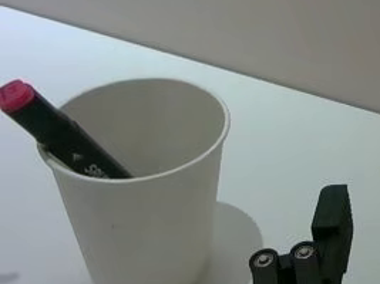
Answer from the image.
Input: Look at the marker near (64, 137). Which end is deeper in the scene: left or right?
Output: Right.
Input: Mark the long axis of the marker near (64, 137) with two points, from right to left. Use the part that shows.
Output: (119, 186) and (4, 84)
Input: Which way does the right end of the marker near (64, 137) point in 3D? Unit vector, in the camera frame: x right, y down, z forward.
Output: (0.46, 0.58, 0.67)
